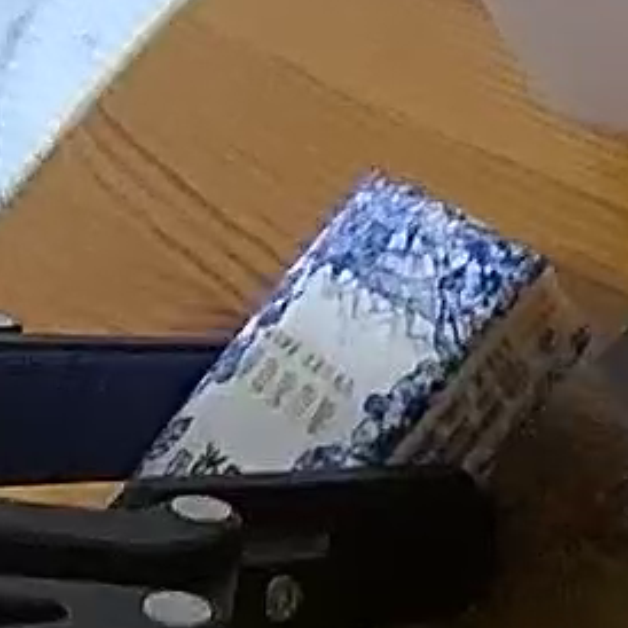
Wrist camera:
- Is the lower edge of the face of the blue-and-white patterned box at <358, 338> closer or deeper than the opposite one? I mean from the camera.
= Closer
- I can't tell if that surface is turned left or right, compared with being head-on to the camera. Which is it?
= Left
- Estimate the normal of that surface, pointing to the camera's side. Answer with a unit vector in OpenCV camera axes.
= x=-0.52, y=-0.63, z=-0.58
